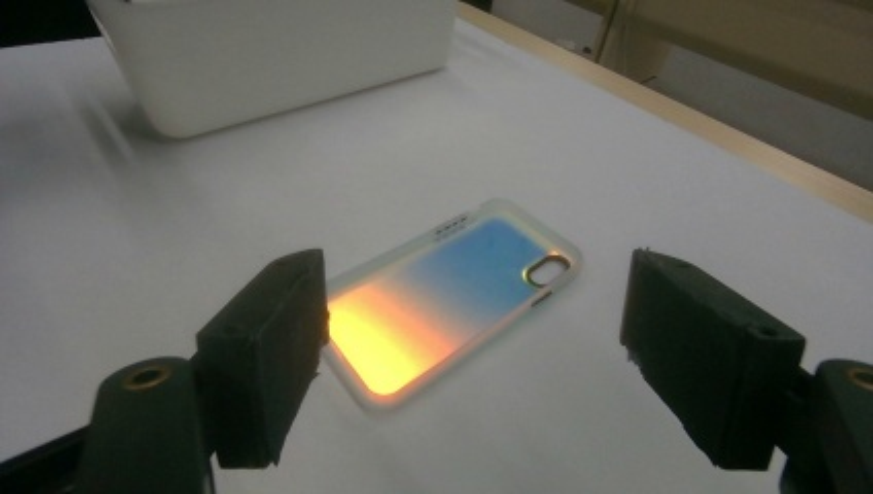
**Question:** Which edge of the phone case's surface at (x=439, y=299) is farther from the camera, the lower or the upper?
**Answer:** upper

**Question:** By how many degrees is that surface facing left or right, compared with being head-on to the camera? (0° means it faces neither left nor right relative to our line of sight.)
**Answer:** right by 6°

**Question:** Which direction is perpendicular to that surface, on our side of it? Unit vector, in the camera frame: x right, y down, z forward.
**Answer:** [0.08, -0.69, -0.72]

